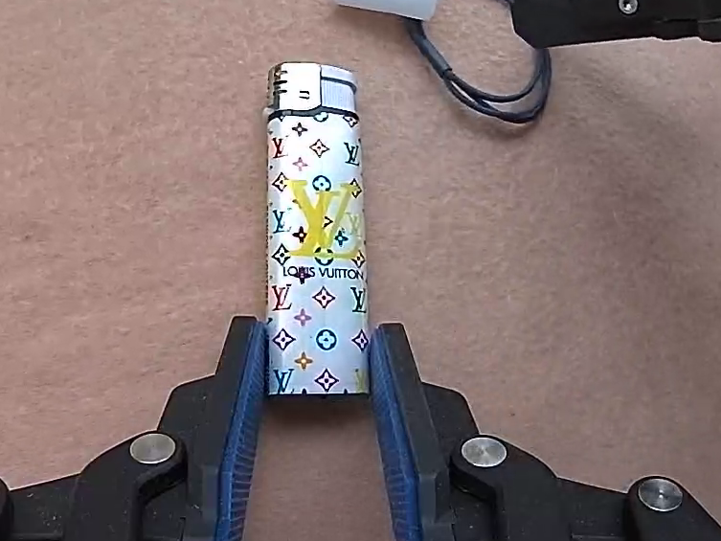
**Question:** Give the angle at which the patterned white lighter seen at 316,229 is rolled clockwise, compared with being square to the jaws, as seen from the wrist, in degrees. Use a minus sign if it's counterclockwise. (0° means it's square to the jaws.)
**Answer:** -4

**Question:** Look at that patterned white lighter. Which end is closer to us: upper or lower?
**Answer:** Lower

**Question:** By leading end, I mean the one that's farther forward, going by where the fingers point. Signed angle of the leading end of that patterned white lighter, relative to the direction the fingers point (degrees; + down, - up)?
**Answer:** -46

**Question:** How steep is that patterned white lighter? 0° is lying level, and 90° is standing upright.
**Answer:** 8°

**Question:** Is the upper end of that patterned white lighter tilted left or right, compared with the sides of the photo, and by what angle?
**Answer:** Left by 3°

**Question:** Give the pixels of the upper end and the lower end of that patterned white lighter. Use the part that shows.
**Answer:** 308,62 and 324,395

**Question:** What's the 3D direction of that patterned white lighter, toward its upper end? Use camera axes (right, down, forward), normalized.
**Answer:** x=-0.08, y=-0.94, z=0.33

